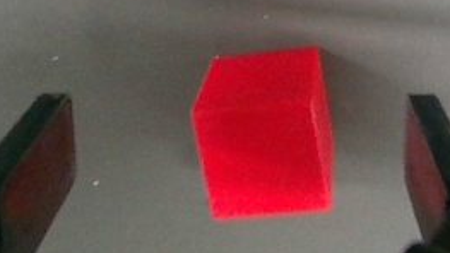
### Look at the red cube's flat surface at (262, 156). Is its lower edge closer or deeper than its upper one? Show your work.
Normal (right, down, forward): [-0.14, 0.47, -0.87]
Result: deeper

